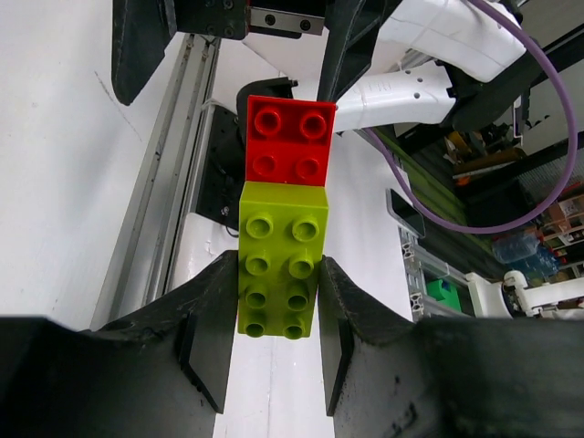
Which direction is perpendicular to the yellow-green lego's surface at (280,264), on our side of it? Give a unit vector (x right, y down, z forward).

[-0.02, 0.35, -0.93]

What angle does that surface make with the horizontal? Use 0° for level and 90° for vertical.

65°

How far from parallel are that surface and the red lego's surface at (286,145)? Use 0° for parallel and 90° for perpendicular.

2°

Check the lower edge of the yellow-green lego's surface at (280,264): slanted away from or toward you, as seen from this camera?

Away

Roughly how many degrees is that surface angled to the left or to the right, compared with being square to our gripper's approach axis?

Left by 1°

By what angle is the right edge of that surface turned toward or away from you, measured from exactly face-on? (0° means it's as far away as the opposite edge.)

Toward by 3°

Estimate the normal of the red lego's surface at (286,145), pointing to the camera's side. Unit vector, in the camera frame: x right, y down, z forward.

[-0.04, 0.37, -0.93]

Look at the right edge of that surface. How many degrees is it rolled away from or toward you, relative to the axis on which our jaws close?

Toward by 2°

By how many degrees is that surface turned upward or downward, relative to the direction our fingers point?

Up by 28°

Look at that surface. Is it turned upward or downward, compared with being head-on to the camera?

Down

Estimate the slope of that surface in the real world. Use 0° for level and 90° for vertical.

66°

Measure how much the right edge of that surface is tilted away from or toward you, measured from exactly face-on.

Toward by 3°

